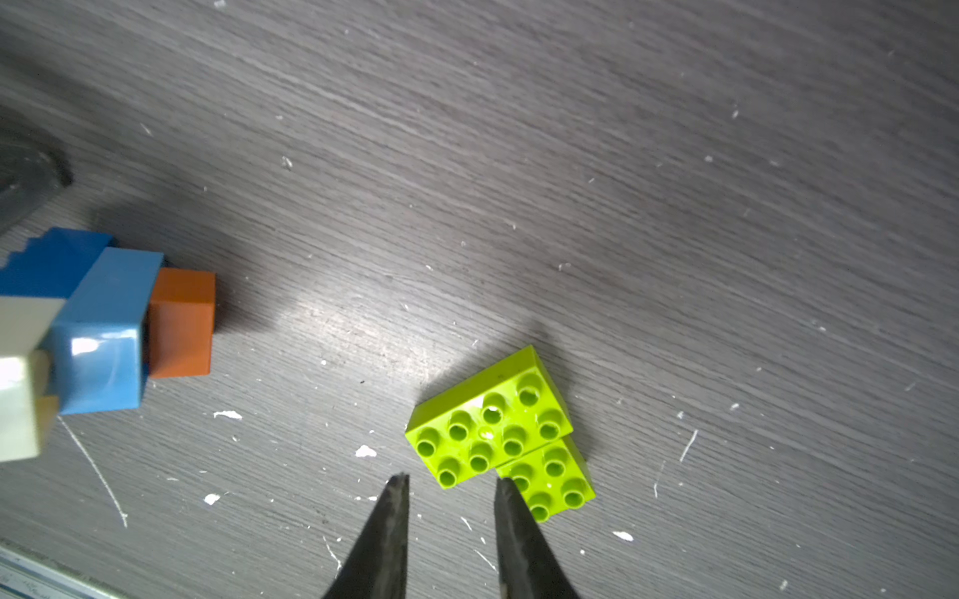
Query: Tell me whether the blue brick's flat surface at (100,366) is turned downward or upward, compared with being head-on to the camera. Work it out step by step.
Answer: Normal (right, down, forward): (0.44, 0.35, -0.83)
Result: down
